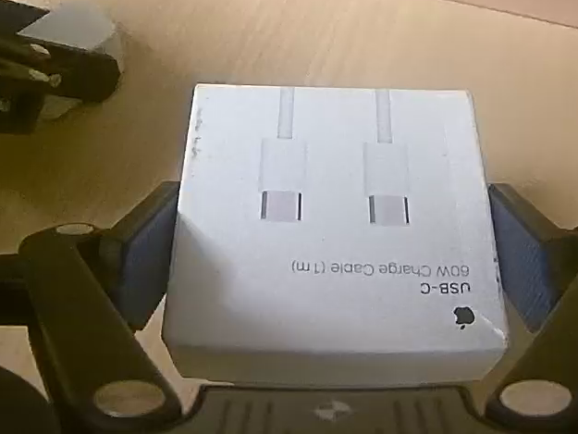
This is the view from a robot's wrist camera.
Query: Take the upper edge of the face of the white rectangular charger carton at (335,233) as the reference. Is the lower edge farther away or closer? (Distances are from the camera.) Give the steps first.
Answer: Normal (right, down, forward): [-0.03, -0.52, -0.85]
Result: closer
